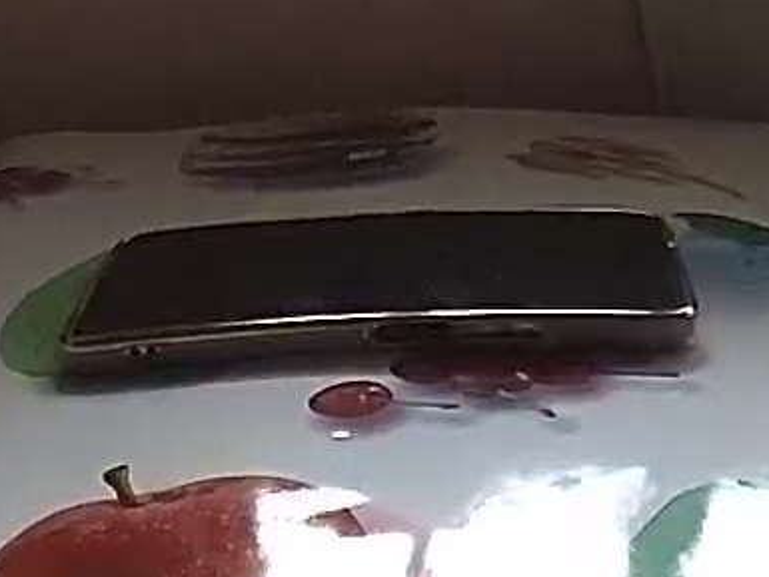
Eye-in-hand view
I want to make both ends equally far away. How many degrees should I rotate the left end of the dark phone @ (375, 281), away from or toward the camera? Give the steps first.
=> Ends: left (57, 308); right (695, 284)
Axis, right to left (right, down, forward): (-0.99, 0.02, 0.10)
Result: turn it toward the camera by 7 deg
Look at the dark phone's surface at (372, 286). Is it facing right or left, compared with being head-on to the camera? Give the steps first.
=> Normal (right, down, forward): (-0.07, -0.89, -0.45)
Result: left
